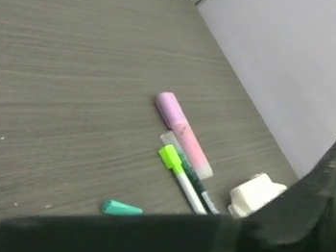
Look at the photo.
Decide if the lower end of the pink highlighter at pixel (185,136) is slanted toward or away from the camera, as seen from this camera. Toward
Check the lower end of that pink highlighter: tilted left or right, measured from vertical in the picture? Right
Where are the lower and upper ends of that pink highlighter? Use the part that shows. (208,178) and (161,93)
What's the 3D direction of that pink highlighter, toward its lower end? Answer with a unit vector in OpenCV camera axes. x=0.43, y=0.85, z=-0.29
